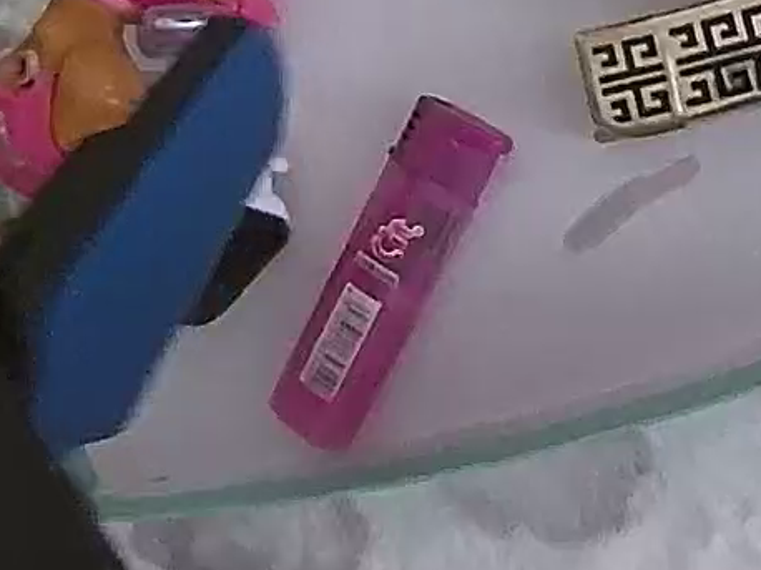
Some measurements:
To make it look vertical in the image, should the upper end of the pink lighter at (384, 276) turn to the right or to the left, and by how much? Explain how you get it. Ends: upper (469, 113); lower (300, 437)
Result: turn it left by 27 degrees
